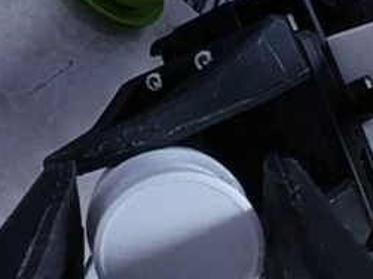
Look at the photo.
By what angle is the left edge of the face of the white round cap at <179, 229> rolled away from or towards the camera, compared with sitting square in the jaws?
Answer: 7 degrees towards.
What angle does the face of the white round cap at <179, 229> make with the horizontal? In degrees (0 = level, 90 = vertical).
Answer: 49 degrees.
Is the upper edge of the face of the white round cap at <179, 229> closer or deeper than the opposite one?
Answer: Closer.
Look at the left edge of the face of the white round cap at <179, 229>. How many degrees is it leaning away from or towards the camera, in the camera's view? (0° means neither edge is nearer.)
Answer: 8 degrees towards.
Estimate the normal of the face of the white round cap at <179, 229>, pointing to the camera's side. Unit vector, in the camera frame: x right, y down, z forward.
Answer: [0.15, 0.09, -0.99]
